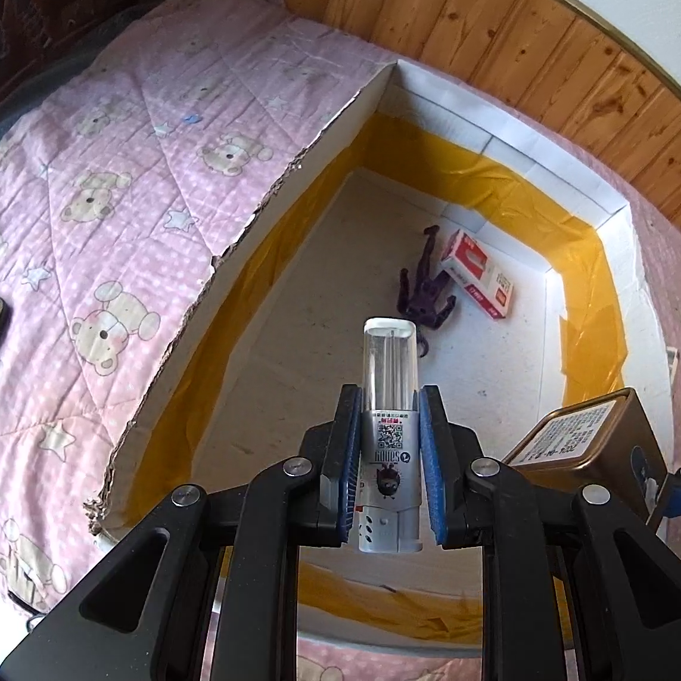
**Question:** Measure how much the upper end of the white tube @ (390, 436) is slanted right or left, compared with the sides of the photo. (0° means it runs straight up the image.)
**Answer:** 2 degrees right

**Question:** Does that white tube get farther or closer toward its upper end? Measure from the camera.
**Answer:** Farther

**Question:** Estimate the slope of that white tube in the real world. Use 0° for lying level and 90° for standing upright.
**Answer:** 3 degrees

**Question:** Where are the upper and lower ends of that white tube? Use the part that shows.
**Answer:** (393, 318) and (386, 552)

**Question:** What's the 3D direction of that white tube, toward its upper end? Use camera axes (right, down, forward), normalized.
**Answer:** x=0.09, y=-0.89, z=0.44

